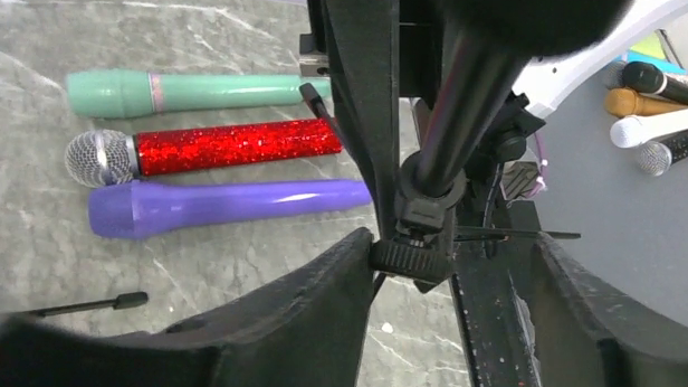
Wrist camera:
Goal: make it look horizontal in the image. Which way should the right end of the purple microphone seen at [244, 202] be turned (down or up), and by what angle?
Turn it down by 5°.
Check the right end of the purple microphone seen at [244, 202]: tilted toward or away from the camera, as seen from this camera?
Away.
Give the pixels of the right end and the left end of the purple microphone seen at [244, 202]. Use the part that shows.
[370, 192] and [88, 215]
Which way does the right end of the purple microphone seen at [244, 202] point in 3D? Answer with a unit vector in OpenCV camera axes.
[0.94, -0.07, 0.32]
